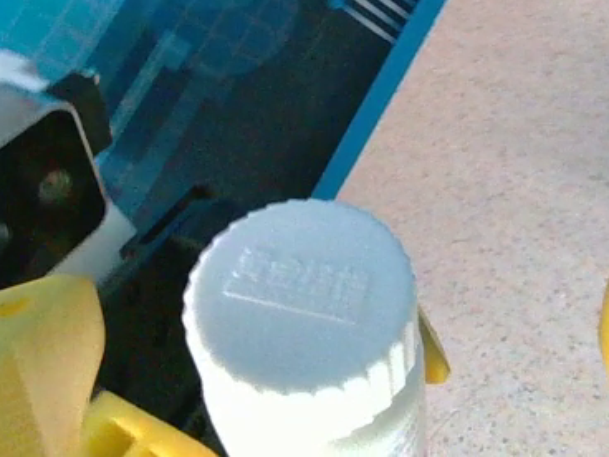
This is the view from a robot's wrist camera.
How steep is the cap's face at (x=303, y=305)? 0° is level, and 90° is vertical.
45 deg
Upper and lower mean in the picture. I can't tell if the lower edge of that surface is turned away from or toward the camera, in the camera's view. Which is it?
toward
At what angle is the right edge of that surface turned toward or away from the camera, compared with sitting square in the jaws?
toward by 4 deg
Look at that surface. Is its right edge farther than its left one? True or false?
false
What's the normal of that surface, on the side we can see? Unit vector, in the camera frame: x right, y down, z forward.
[-0.13, -0.59, -0.79]
